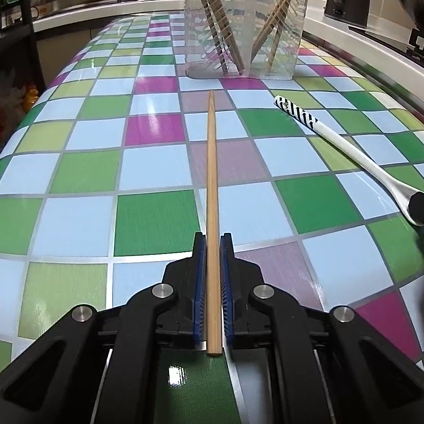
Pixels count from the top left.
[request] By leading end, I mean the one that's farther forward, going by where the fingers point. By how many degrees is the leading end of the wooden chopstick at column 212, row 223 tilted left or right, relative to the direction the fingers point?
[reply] 0 degrees
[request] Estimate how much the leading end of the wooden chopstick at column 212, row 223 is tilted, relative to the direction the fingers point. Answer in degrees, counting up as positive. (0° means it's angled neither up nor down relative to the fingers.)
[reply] 23
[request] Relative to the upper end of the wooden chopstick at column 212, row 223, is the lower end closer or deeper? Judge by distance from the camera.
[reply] closer
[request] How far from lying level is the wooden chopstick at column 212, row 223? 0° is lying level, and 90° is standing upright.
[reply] 5 degrees
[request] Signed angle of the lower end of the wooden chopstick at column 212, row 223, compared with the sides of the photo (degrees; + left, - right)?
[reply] -1
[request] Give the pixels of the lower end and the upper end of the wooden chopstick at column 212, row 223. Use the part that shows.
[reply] column 214, row 355 and column 211, row 90
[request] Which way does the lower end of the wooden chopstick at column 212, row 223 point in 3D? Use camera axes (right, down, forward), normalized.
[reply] [0.01, 0.73, -0.69]
